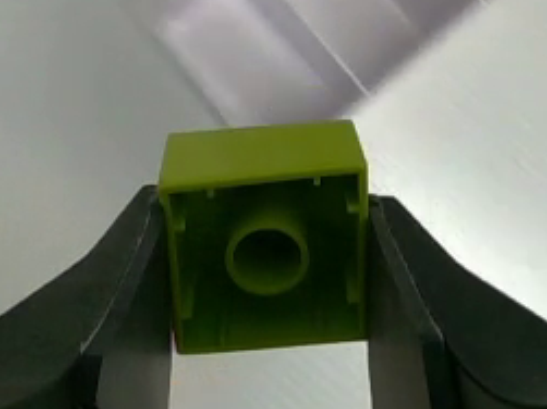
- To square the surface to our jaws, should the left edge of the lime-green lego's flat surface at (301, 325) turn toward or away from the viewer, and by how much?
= Turn it away from the viewer by 3 degrees
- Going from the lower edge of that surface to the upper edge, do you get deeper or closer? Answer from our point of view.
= Closer
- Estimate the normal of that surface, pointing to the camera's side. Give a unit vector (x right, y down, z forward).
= [0.04, 0.37, -0.93]
